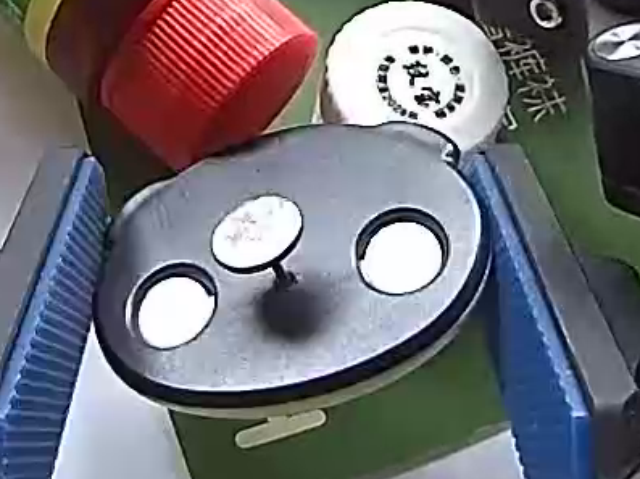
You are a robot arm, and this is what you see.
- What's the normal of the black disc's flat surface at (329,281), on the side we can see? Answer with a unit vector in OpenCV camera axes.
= [-0.16, -0.54, -0.83]
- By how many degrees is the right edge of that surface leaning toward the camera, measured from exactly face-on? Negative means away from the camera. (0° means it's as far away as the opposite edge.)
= 10
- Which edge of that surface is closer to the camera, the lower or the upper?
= The lower edge
